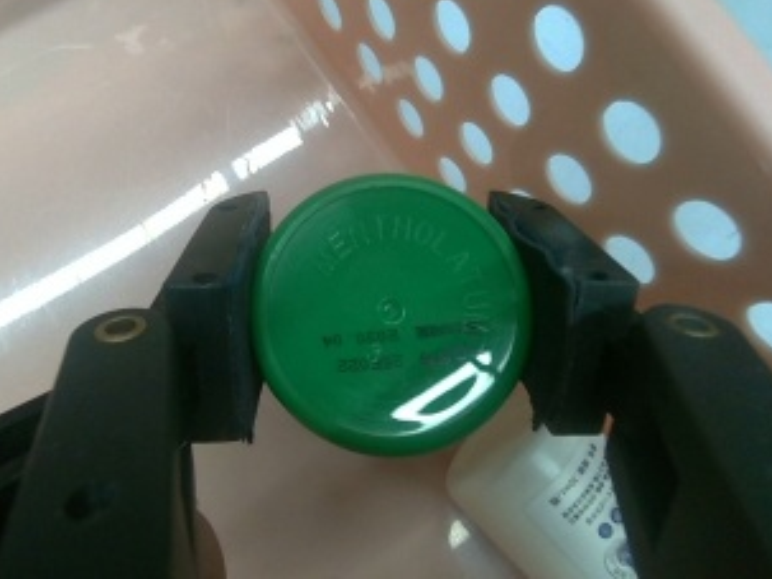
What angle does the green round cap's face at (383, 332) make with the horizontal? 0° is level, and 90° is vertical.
6°

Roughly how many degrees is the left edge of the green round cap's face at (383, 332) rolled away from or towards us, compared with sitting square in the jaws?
2° away

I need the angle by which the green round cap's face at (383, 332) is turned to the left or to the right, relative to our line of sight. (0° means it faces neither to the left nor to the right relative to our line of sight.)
1° right

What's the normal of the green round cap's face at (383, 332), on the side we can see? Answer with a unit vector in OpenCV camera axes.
(0.02, -0.11, -0.99)

